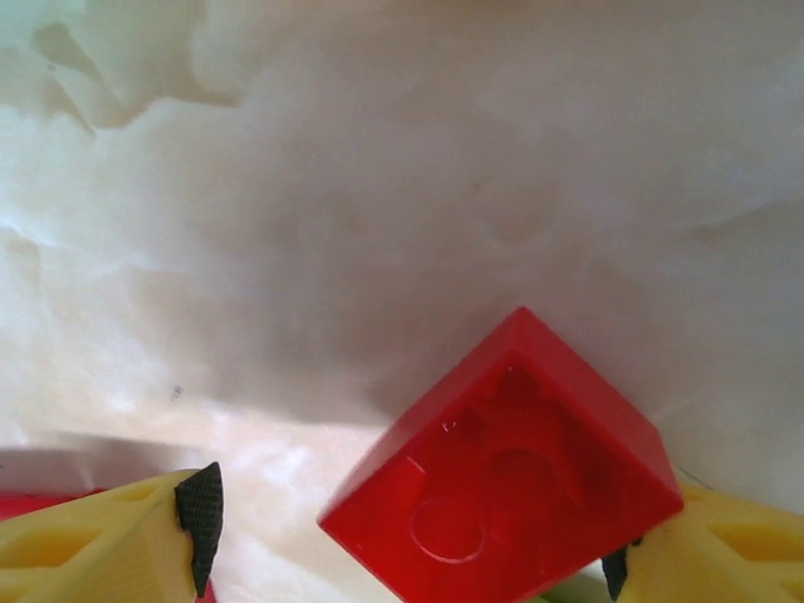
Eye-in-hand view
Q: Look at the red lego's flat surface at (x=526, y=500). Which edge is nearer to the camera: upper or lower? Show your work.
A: Normal (right, down, forward): x=-0.33, y=0.24, z=-0.91
Result: Upper.
